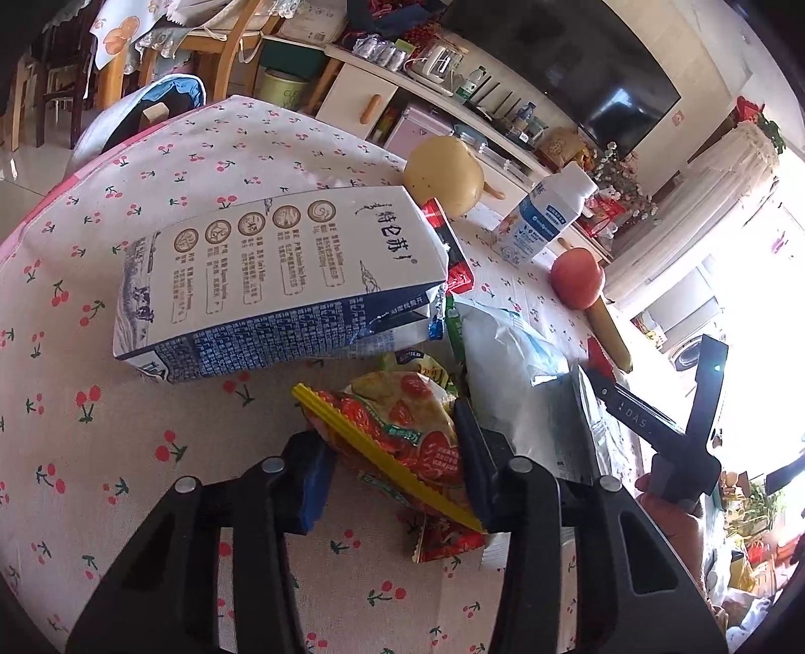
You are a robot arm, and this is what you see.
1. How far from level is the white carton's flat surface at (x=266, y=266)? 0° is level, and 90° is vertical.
20 degrees
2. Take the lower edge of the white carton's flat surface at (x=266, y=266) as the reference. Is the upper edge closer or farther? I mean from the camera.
farther
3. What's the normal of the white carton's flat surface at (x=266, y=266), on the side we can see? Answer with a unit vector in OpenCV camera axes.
x=0.21, y=-0.40, z=-0.89
